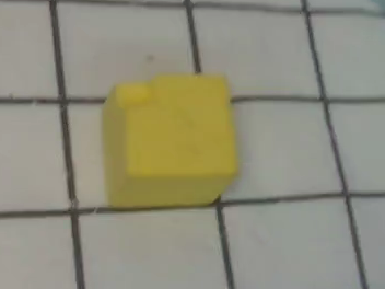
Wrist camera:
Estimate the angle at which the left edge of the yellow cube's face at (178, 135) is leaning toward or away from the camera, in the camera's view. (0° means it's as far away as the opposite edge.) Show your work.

Normal (right, down, forward): [0.24, -0.34, -0.91]
Result: 14 deg toward

